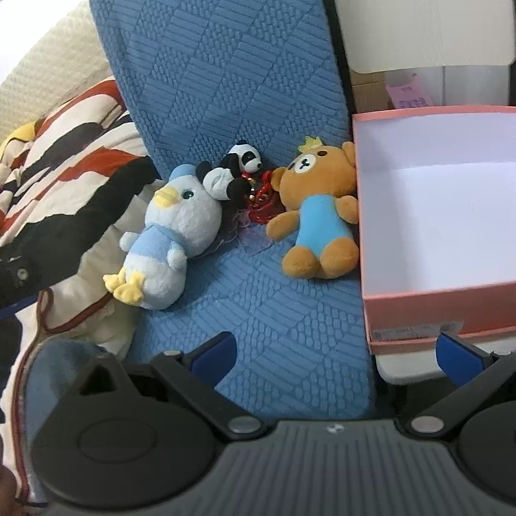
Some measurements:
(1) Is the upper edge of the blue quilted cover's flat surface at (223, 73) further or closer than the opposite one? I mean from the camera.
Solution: Closer
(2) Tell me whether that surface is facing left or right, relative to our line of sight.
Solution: Left
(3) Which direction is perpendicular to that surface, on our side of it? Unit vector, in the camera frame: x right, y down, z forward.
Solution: [-0.21, 0.71, -0.67]
